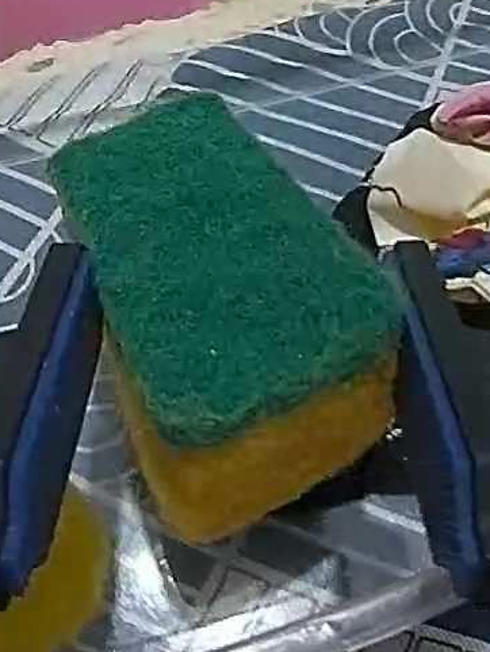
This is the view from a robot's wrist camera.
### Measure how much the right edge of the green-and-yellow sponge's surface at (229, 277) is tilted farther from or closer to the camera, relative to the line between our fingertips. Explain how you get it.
Normal (right, down, forward): [-0.05, -0.61, -0.79]
Line between the fingertips: [1.00, 0.00, 0.01]
Result: 3° closer

